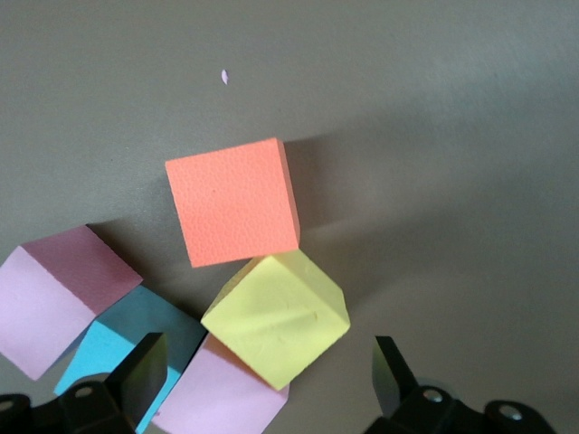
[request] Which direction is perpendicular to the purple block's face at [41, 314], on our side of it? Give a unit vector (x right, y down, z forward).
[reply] [-0.05, 0.17, -0.98]
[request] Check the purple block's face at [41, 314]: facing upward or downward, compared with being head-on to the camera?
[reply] downward
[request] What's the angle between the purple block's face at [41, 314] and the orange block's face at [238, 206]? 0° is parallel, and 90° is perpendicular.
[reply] 1°
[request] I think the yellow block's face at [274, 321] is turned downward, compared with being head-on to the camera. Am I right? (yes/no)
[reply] yes
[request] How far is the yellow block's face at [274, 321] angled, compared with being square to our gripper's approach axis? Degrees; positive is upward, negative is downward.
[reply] -4
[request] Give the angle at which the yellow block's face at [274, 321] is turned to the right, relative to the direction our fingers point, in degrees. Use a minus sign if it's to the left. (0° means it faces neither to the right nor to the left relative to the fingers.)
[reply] -2
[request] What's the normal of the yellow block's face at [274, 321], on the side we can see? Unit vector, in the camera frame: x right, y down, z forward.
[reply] [-0.05, 0.16, -0.99]
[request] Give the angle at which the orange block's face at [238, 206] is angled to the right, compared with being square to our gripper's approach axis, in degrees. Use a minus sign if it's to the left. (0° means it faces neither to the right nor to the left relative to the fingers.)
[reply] -3
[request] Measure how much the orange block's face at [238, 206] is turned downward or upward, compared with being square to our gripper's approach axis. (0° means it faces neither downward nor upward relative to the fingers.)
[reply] 5° downward
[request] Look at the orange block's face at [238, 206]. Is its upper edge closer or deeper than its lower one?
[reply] closer
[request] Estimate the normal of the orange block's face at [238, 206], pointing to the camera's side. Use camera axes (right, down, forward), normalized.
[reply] [-0.06, 0.17, -0.98]
